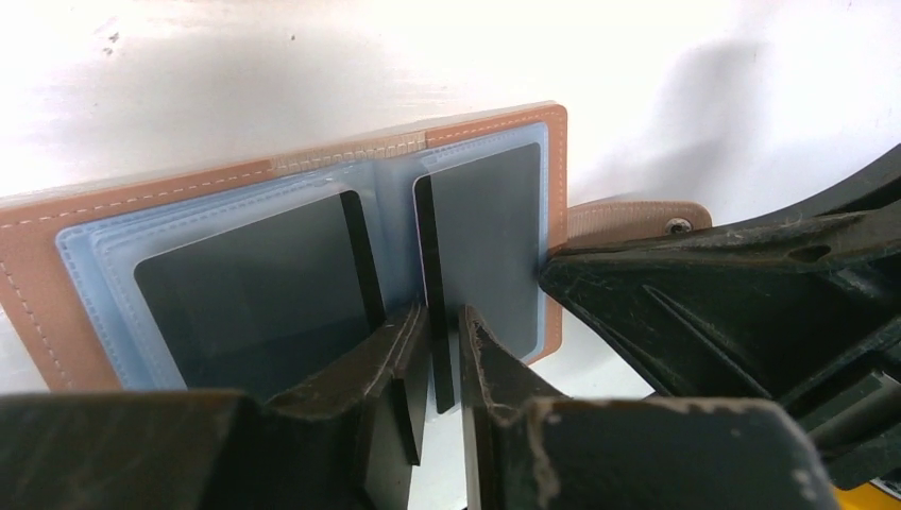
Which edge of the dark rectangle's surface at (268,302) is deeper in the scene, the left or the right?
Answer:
right
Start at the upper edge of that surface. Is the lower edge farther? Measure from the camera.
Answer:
yep
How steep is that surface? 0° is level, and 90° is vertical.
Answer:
2°
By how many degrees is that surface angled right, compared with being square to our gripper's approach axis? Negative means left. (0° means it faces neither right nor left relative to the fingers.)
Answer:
39
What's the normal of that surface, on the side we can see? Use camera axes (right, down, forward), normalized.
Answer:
x=0.55, y=0.28, z=-0.79
